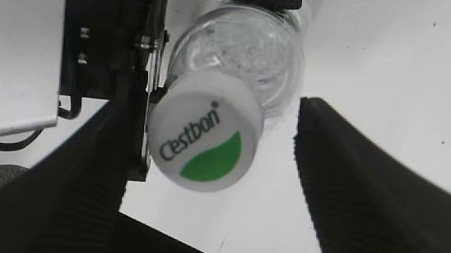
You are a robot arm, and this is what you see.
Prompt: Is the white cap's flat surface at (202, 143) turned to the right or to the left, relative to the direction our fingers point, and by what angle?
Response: 7° to the left.

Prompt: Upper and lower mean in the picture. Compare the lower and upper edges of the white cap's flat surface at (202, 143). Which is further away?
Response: The lower edge.

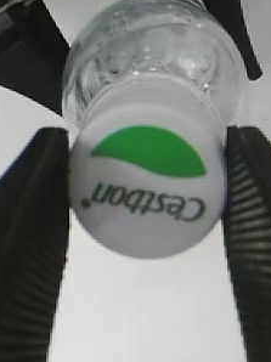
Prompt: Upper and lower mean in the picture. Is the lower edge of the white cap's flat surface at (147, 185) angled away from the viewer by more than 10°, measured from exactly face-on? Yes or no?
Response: Yes.

